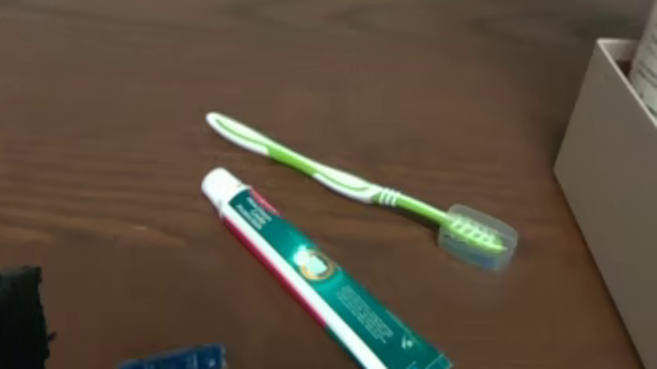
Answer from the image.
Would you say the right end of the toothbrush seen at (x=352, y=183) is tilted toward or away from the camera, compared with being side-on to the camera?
toward
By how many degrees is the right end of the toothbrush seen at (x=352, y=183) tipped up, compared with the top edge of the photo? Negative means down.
-22
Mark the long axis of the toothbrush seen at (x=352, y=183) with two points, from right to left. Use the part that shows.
(x=507, y=247) and (x=203, y=122)
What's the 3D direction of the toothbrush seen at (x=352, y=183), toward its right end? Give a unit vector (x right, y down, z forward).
x=0.86, y=0.35, z=-0.38
